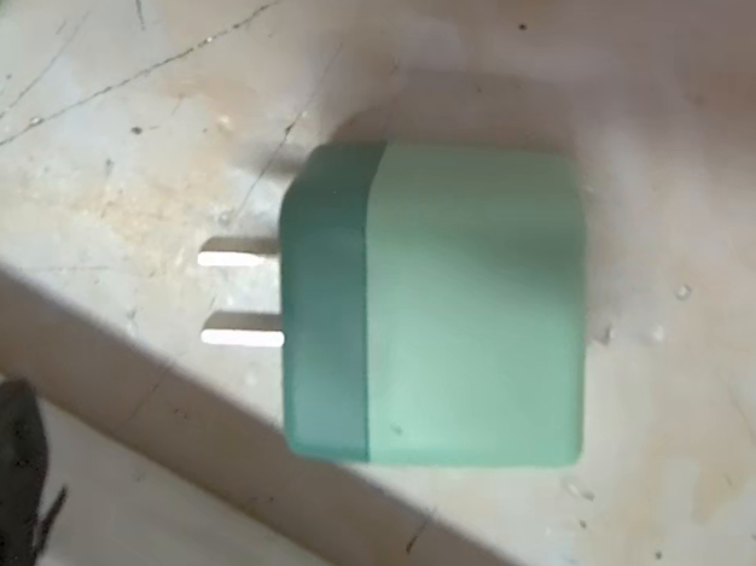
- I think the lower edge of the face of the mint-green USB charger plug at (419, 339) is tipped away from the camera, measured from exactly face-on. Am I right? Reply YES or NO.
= YES
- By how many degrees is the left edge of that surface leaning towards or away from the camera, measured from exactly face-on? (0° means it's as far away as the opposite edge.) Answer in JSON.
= {"direction": "away", "degrees": 6}
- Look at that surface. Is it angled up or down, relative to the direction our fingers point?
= up
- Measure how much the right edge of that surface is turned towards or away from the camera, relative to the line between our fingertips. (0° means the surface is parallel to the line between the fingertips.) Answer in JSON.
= {"direction": "towards", "degrees": 5}
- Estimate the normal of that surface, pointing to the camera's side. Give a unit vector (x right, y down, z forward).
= x=-0.14, y=0.46, z=-0.87
